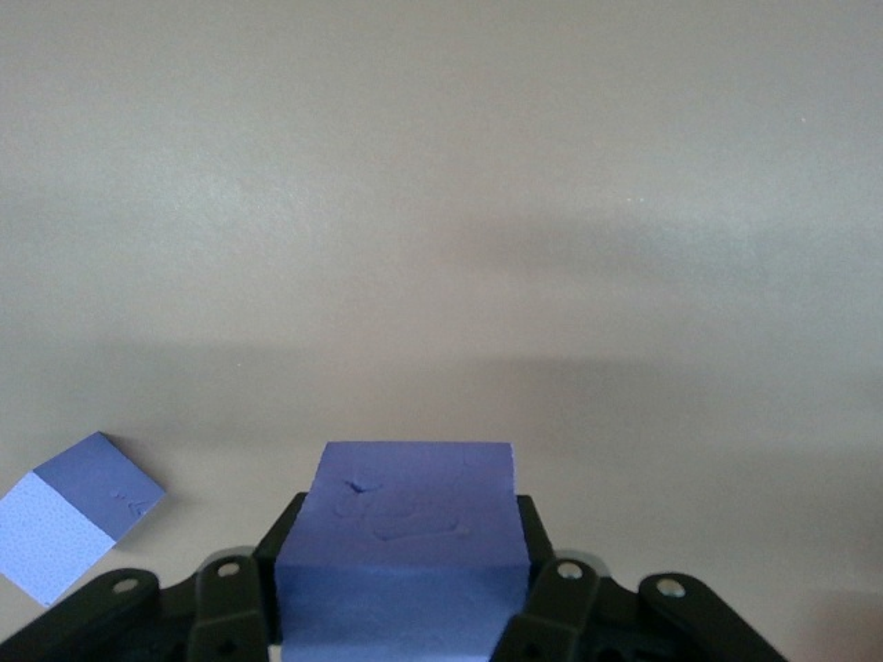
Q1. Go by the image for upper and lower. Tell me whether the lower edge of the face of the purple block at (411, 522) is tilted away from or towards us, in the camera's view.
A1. towards

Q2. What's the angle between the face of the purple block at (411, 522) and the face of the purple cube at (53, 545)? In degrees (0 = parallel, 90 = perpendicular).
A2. 83°

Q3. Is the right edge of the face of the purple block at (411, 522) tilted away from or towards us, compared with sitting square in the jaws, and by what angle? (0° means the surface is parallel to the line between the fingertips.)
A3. away by 3°

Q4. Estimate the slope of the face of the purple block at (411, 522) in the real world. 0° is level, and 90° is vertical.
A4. 84°

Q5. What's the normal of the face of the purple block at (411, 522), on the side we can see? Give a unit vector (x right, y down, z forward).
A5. x=0.03, y=-0.95, z=-0.30

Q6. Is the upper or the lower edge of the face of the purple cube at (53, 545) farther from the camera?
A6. lower

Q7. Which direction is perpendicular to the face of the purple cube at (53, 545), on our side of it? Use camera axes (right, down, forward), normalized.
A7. x=0.01, y=0.18, z=-0.98

